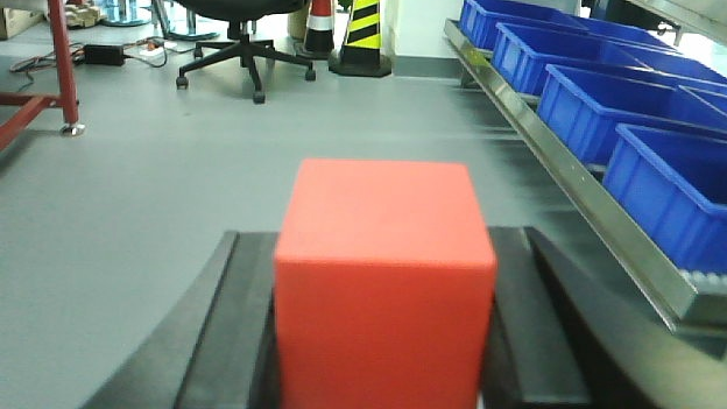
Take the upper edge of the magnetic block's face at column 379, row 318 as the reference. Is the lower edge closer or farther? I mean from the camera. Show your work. Normal (right, down, forward): [0.00, 0.50, -0.87]
Result: Farther.
